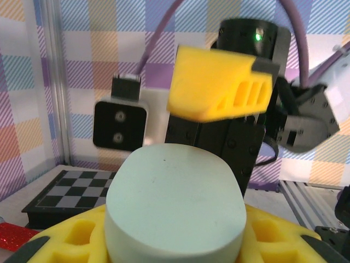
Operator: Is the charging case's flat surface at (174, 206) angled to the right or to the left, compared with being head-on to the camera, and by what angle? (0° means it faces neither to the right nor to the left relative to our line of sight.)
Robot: to the right by 9°
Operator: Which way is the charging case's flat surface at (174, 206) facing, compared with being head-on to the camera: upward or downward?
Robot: upward
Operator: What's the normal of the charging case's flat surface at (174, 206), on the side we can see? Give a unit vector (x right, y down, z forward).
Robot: x=0.12, y=-0.89, z=-0.44
